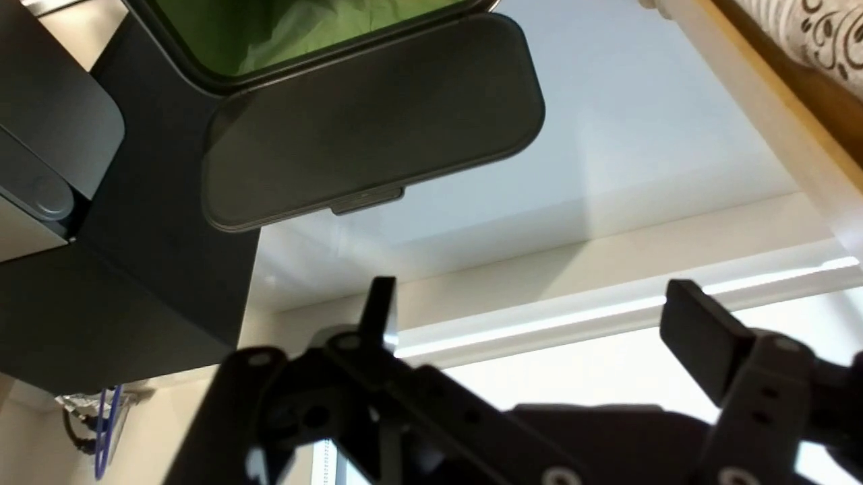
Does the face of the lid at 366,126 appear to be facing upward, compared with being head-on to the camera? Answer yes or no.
yes
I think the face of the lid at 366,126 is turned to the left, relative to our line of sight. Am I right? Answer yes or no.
yes
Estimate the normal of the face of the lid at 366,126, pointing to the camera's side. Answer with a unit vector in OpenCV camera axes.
(-0.26, -0.34, -0.90)
